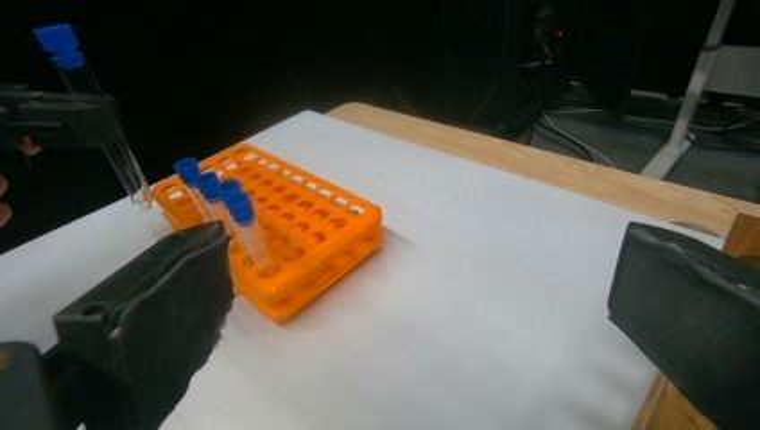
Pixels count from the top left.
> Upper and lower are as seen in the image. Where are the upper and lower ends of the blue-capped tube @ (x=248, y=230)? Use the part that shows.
(x=234, y=193) and (x=263, y=267)
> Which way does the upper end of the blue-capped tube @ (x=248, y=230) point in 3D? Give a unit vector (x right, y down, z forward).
x=-0.08, y=-0.76, z=-0.64
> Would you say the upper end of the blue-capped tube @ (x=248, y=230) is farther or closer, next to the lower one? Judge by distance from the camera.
Closer
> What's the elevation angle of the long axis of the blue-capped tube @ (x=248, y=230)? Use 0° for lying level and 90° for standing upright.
86°
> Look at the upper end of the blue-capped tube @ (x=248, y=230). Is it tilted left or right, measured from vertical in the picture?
Left
